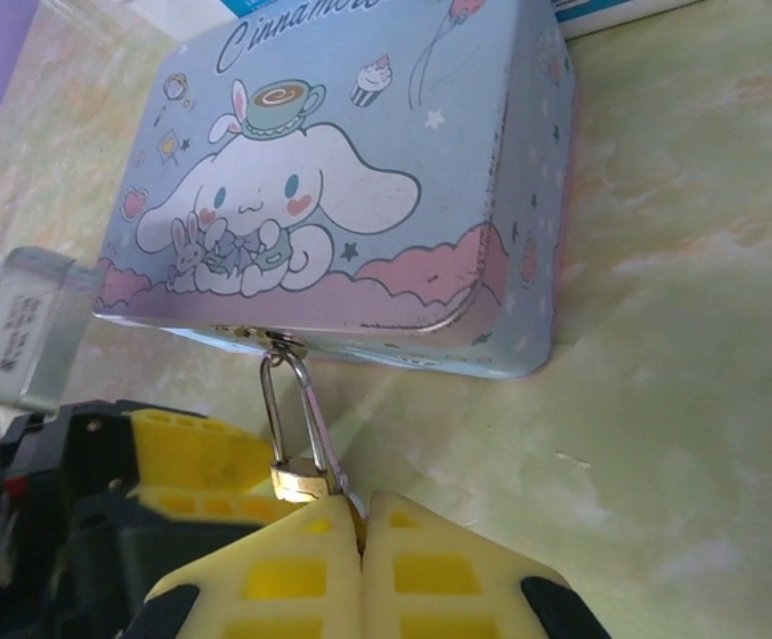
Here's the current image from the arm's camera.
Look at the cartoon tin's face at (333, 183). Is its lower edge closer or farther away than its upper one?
Closer.

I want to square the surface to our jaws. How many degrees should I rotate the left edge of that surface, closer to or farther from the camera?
Turn it closer to the camera by 33°.

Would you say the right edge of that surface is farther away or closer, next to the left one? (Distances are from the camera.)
Closer.

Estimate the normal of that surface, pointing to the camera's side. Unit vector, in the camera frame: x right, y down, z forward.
x=-0.51, y=-0.26, z=-0.82

